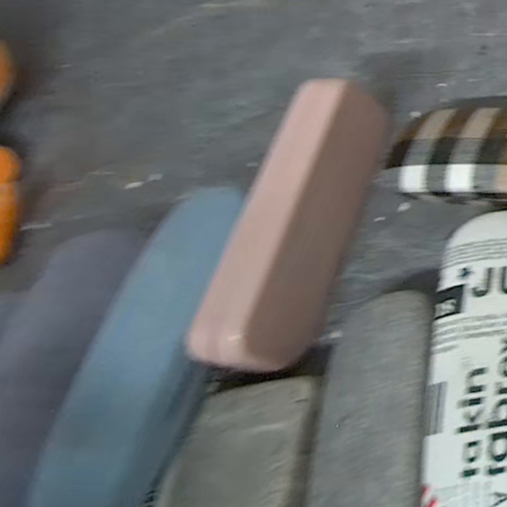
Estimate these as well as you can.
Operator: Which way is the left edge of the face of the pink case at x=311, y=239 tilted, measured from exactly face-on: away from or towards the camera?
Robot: Towards
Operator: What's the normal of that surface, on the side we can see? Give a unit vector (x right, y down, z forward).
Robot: [0.79, 0.10, -0.60]
